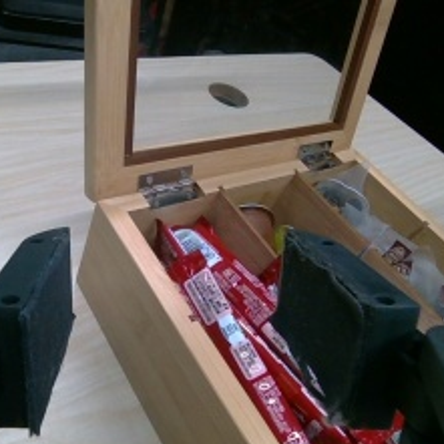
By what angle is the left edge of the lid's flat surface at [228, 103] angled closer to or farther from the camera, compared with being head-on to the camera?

Closer by 45 deg

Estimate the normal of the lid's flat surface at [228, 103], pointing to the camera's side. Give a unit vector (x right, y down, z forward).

x=0.70, y=0.23, z=-0.68

